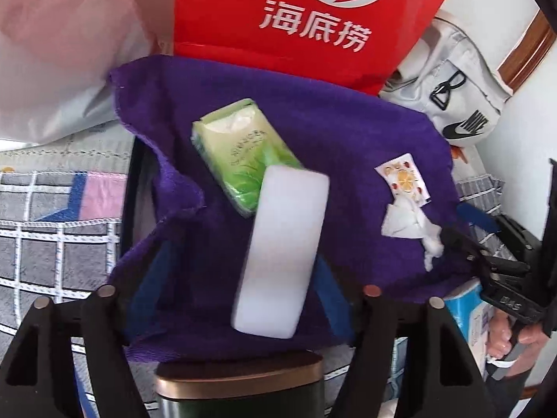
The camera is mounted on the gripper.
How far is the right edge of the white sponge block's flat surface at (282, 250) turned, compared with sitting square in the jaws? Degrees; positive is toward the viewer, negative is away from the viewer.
4

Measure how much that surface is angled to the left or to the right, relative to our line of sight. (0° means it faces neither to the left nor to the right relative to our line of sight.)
right by 7°

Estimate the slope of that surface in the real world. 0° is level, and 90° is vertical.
20°

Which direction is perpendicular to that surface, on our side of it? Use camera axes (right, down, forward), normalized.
(0.11, -0.07, -0.99)

